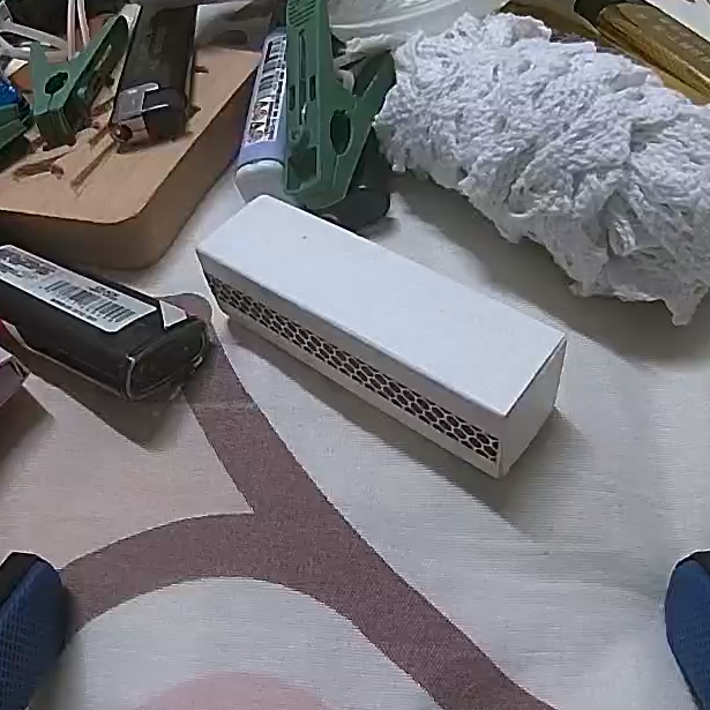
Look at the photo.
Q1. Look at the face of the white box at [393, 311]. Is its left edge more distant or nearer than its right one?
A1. more distant

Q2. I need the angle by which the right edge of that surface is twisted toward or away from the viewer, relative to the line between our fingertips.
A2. toward by 9°

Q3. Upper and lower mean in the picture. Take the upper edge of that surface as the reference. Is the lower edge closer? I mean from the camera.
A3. yes

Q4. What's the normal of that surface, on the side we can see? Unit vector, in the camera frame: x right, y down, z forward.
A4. [-0.17, -0.56, -0.81]

